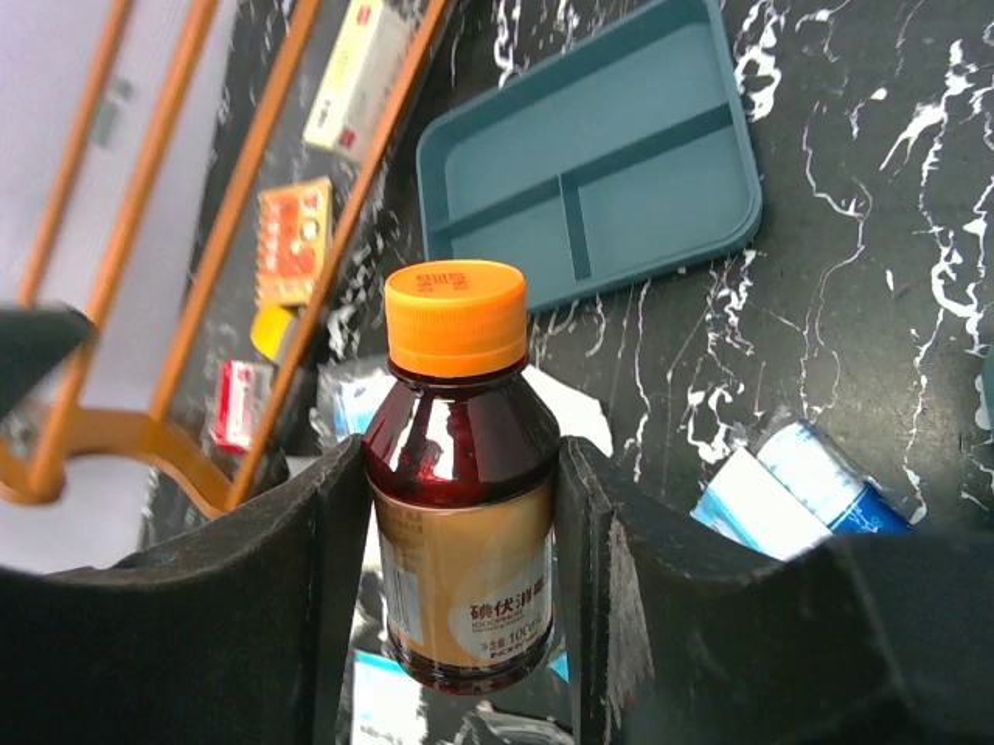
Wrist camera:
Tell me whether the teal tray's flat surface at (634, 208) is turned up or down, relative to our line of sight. up
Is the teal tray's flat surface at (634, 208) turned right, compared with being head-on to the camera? no
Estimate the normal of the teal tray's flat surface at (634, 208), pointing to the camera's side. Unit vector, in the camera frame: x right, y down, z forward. x=-0.56, y=-0.12, z=-0.82
